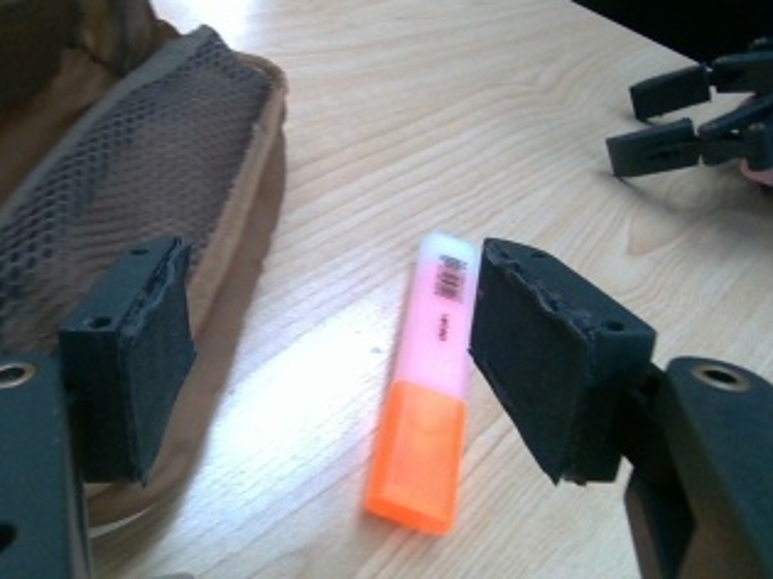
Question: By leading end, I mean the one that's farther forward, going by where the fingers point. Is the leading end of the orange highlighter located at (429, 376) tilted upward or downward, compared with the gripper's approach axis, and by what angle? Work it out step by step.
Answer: Ends: upper (449, 234); lower (407, 527)
Axis, lower to upper (right, down, forward): [0.17, -0.72, 0.68]
Fingers: [-0.15, -0.31, 0.94]
Result: 30 degrees upward

